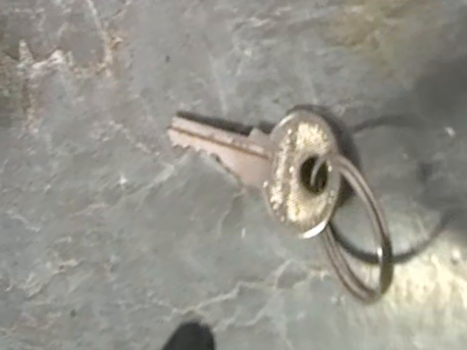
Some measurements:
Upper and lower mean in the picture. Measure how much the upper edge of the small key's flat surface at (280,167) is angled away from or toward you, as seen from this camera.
Toward me by 2°

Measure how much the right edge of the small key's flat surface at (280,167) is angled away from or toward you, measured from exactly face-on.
Toward me by 41°

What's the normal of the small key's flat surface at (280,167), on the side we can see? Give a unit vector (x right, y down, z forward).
(-0.70, 0.03, -0.71)

